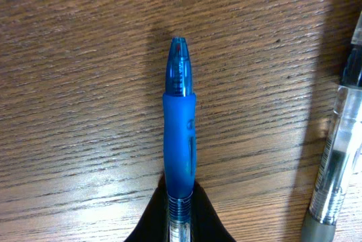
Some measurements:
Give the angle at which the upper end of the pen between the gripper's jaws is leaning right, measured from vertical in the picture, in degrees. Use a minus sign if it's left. -1
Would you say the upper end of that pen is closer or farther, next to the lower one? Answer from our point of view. Closer.
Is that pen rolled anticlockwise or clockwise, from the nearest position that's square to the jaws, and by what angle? Anticlockwise by 1°.
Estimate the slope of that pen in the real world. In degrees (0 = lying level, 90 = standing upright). 5°.
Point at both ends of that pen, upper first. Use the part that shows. column 179, row 37 and column 180, row 241
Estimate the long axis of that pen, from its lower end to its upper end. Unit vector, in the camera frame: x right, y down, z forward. [-0.01, -0.95, -0.31]
